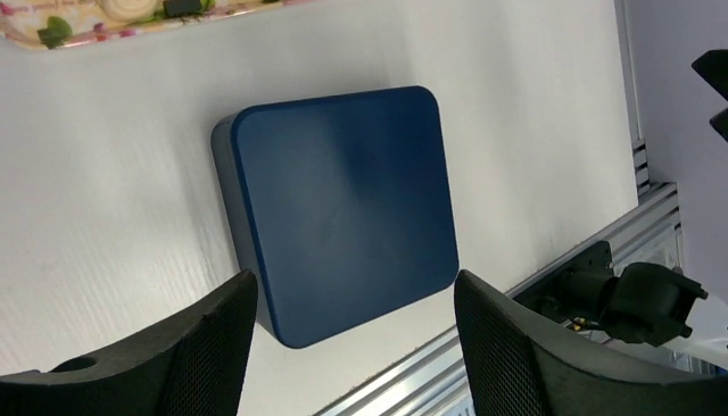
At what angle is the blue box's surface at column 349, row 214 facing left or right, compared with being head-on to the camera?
29° right.
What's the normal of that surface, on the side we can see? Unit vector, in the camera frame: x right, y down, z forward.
x=0.51, y=0.05, z=-0.86
